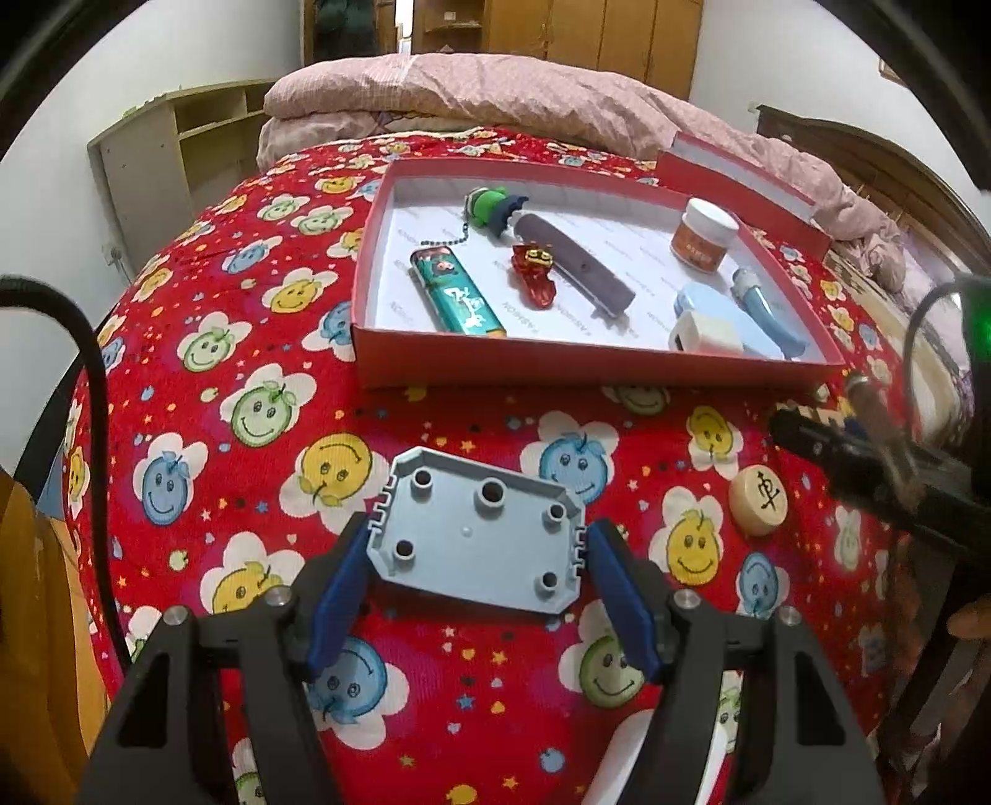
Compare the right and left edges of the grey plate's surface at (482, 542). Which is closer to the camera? the left edge
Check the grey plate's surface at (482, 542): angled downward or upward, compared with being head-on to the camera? upward
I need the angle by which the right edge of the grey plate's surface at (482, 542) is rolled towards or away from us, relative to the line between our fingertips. 9° away from us
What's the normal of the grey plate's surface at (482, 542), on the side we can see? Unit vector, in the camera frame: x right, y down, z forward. x=0.20, y=-0.58, z=-0.79
